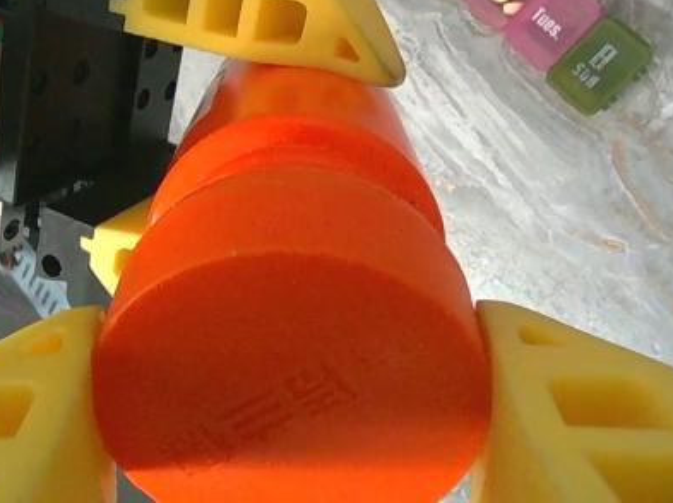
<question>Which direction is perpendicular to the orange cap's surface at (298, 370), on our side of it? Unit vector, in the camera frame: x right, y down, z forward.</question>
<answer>x=0.07, y=0.54, z=-0.84</answer>
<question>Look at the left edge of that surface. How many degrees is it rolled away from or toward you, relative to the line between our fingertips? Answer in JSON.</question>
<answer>{"direction": "none", "degrees": 0}</answer>
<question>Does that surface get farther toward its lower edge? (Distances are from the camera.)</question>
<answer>yes</answer>
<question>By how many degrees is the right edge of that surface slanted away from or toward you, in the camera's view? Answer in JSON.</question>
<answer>{"direction": "away", "degrees": 1}</answer>
